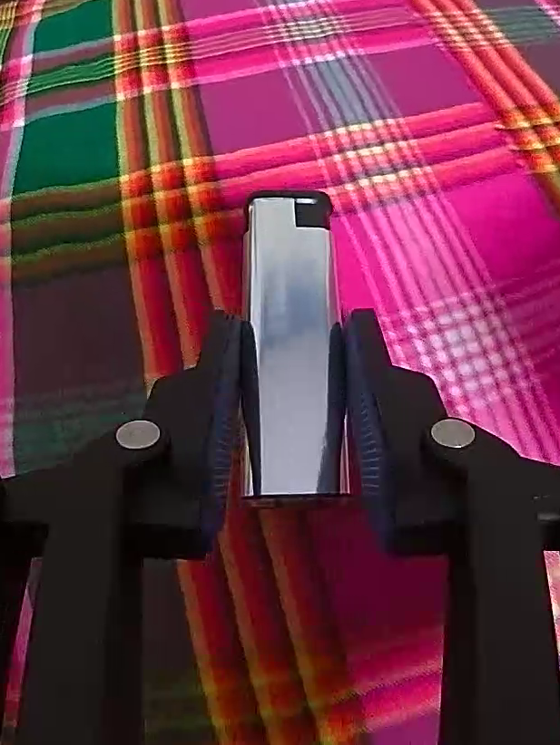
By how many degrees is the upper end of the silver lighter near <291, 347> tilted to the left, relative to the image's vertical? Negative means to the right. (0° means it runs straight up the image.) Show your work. Ends: upper <288, 190>; lower <294, 502>
Result: 1
